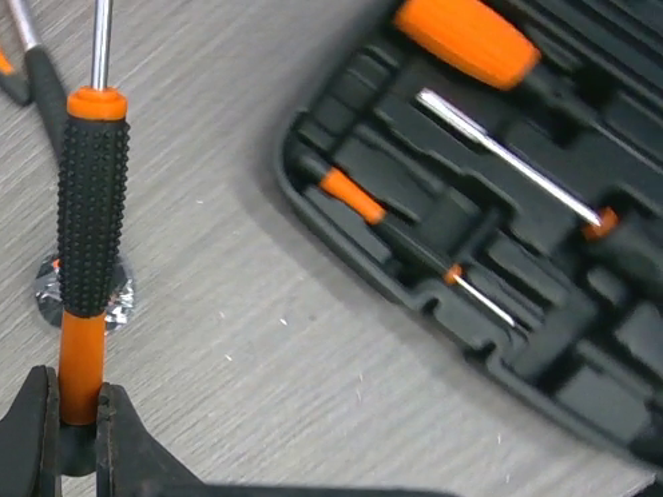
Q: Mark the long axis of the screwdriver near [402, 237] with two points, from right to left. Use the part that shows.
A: [515, 327] and [301, 157]
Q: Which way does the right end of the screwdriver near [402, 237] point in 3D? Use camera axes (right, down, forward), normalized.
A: (0.75, 0.65, 0.14)
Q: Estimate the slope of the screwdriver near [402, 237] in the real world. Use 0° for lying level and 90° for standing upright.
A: 1°.
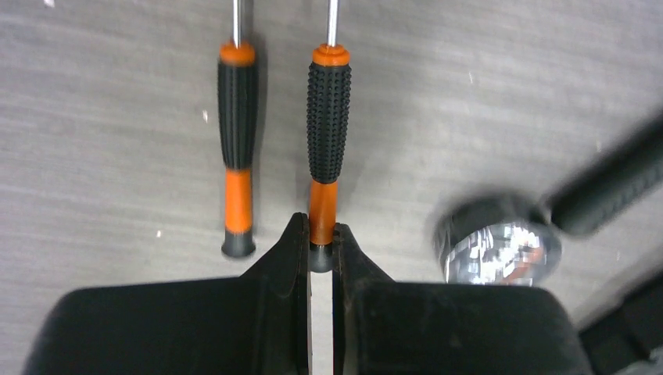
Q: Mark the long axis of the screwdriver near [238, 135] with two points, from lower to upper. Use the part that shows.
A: [238, 257] and [238, 0]
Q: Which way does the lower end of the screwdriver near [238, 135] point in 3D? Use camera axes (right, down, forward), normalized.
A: (-0.16, 0.80, 0.58)
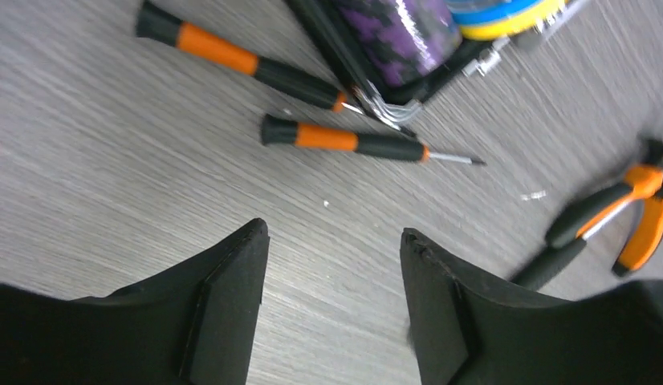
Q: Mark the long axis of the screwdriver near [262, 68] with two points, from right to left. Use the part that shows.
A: [364, 112] and [137, 16]
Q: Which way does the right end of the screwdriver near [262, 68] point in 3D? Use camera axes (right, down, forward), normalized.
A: (0.88, 0.26, 0.40)
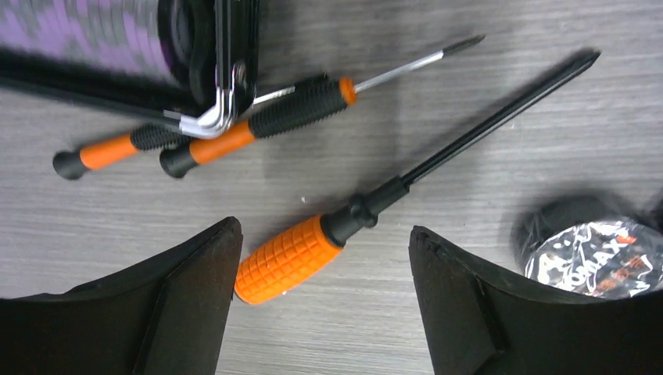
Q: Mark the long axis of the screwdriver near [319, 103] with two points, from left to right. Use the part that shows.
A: [162, 167] and [484, 37]
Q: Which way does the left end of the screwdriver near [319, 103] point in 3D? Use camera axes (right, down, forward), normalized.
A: (-0.92, 0.31, 0.24)
